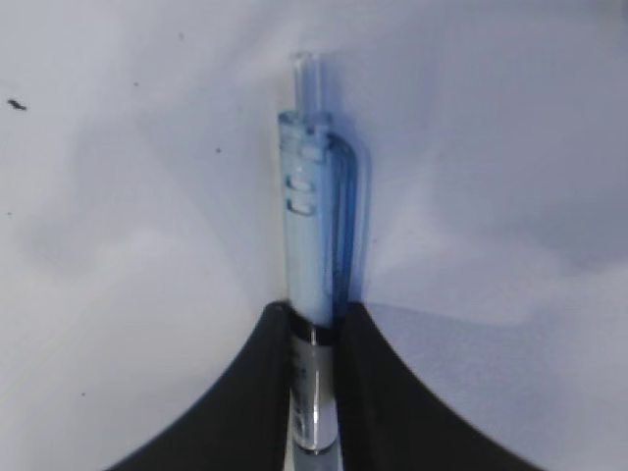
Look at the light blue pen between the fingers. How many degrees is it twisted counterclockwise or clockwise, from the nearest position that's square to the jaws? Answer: 0°
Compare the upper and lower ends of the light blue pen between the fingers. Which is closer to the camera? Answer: The upper end
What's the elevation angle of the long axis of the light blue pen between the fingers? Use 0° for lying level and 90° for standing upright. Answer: 5°
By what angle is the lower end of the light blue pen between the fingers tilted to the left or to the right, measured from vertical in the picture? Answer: 0°
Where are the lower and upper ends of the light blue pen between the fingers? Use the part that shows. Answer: x=315, y=453 and x=313, y=53
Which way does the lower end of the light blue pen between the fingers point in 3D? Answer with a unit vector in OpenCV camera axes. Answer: x=0.00, y=0.94, z=0.35
